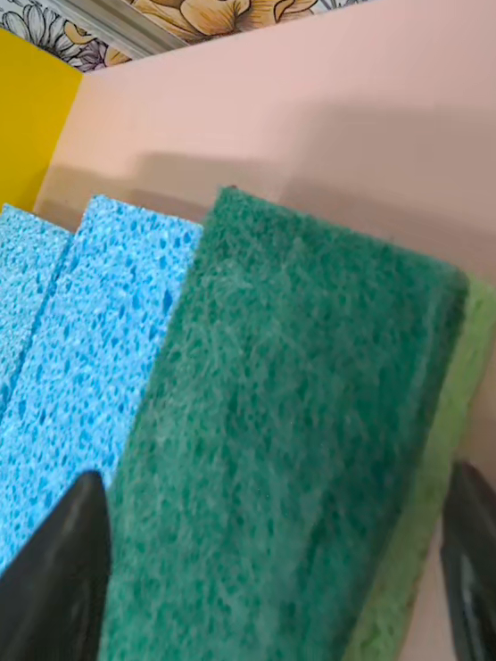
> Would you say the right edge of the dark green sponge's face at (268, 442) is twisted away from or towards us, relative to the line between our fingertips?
towards
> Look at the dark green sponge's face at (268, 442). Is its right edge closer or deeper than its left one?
closer
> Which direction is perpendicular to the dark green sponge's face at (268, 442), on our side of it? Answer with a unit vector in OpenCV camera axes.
(-0.71, -0.20, -0.68)
